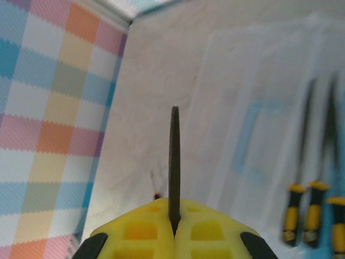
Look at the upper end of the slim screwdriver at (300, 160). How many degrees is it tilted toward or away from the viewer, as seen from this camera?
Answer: Away from the viewer by 9 degrees.
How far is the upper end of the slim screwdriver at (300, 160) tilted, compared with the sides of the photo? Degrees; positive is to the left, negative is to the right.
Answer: -8
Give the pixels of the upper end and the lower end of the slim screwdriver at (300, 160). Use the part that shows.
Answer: (311, 79) and (288, 244)
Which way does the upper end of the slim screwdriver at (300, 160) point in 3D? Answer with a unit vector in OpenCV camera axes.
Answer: x=0.23, y=-0.96, z=0.16
